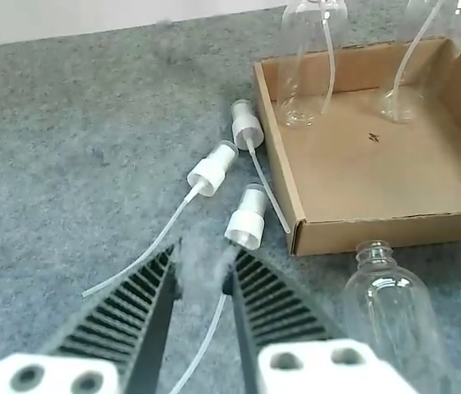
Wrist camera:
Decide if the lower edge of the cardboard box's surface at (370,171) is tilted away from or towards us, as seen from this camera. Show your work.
Normal (right, down, forward): x=-0.03, y=-0.58, z=-0.82
Result: Towards
